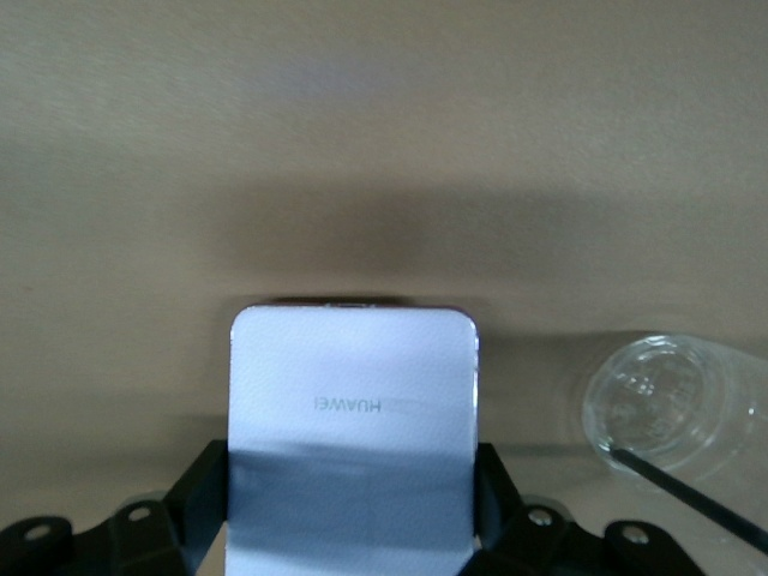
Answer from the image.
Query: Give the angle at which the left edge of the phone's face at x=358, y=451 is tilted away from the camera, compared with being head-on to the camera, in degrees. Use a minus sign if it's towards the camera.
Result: 8
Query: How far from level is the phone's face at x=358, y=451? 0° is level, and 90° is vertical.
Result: 22°.
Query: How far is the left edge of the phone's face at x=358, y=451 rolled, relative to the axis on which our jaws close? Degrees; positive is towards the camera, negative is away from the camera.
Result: -5
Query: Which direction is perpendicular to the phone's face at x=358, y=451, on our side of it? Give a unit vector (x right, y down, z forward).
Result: x=-0.08, y=-0.07, z=-0.99
